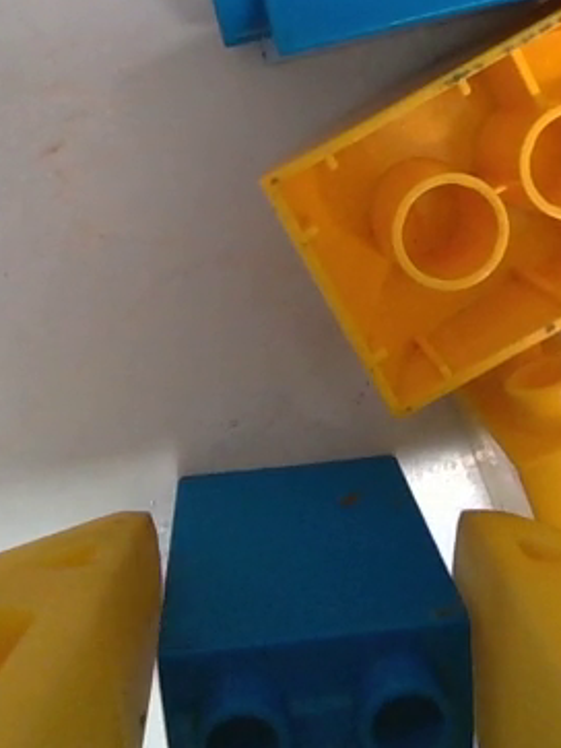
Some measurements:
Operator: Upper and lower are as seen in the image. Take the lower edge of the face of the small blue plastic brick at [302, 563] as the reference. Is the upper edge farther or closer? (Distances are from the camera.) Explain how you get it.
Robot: Normal (right, down, forward): [-0.05, -0.95, -0.32]
Result: farther
